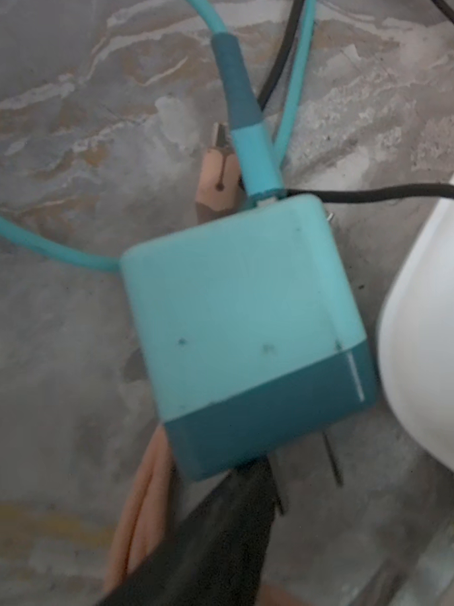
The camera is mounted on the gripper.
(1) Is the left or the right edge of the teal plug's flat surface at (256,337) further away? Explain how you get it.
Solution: Normal (right, down, forward): (-0.23, 0.05, -0.97)
Result: left
